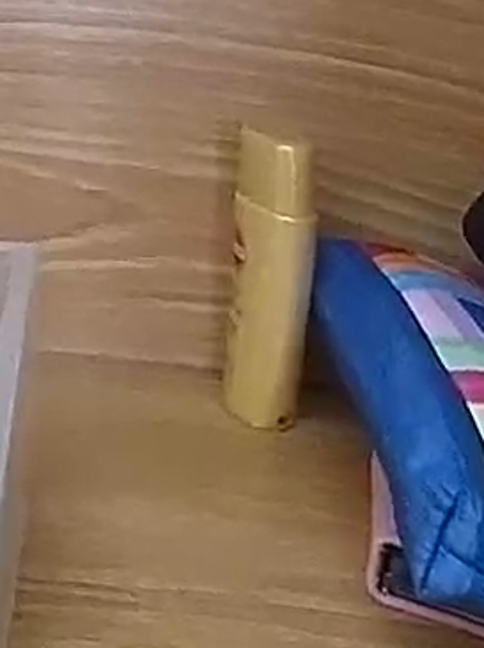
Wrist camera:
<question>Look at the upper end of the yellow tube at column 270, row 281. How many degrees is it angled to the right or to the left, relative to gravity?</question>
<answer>1 degree left</answer>
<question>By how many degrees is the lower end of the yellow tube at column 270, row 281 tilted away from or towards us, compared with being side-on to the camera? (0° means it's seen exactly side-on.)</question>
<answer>17 degrees away</answer>
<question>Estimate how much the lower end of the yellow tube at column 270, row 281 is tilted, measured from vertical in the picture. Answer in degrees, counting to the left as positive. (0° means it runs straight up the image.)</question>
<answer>4</answer>
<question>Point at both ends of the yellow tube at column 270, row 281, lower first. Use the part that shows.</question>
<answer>column 256, row 429 and column 276, row 132</answer>
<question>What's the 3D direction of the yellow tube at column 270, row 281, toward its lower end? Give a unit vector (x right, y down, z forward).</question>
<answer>[-0.12, 0.94, 0.33]</answer>
